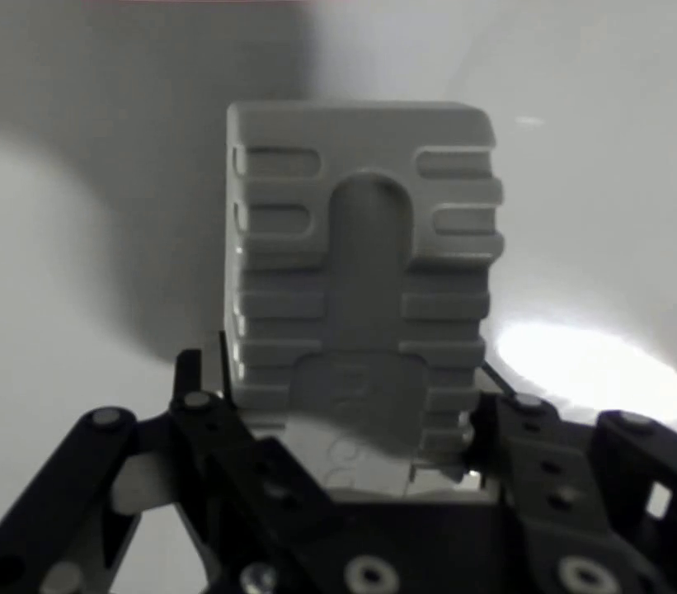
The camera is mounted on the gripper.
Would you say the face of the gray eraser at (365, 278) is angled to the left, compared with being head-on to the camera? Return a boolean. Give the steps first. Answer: Normal (right, down, forward): [0.22, 0.19, -0.96]
Result: False
